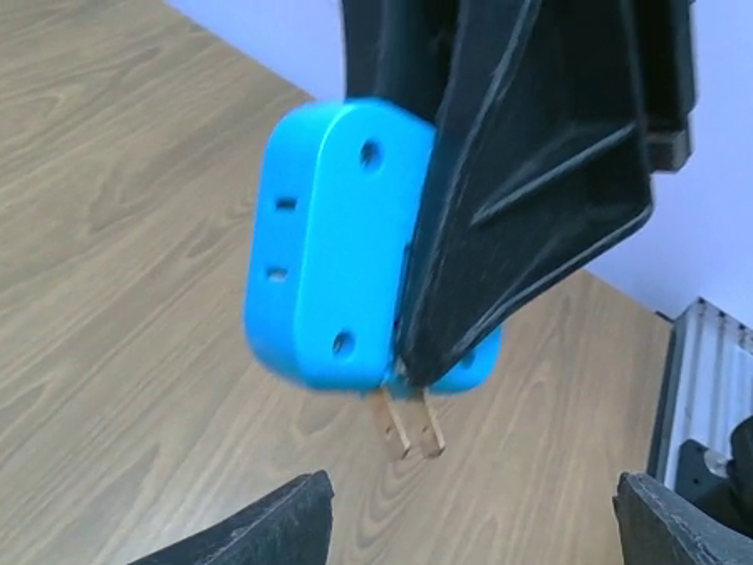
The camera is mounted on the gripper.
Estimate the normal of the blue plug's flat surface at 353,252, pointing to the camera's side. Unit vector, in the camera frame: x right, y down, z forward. x=0.68, y=0.09, z=-0.73
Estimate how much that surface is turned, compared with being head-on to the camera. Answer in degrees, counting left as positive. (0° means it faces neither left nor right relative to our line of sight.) -41
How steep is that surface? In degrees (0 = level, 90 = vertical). 51 deg
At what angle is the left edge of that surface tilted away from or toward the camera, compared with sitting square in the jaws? 53 deg toward
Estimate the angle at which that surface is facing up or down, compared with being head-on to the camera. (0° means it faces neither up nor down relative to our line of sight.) 5 deg down
